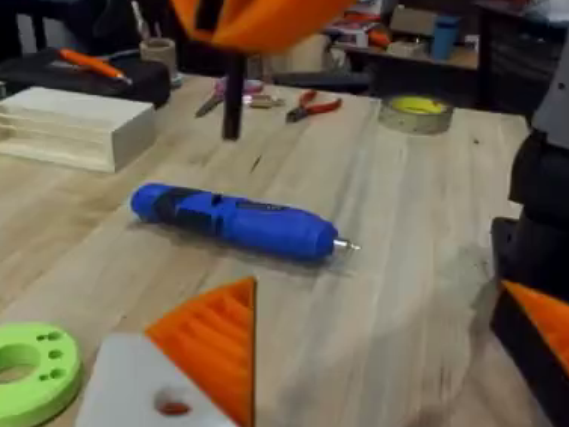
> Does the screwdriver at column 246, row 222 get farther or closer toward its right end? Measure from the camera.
closer
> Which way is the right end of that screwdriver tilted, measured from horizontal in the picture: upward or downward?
down
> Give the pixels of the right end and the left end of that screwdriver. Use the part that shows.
column 359, row 250 and column 132, row 194
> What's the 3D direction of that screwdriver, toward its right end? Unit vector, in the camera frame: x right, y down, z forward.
[0.93, 0.22, -0.30]
